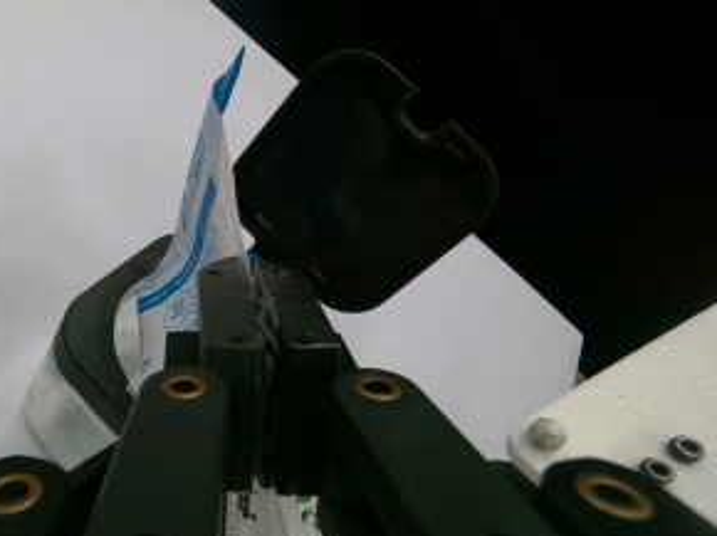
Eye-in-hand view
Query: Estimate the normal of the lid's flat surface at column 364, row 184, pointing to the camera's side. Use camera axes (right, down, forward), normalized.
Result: (-0.20, 0.30, -0.93)
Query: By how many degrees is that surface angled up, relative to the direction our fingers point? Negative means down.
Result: -5
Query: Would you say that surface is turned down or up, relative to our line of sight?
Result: down
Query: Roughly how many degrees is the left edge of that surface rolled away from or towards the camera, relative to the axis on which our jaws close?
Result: away from the camera by 27 degrees
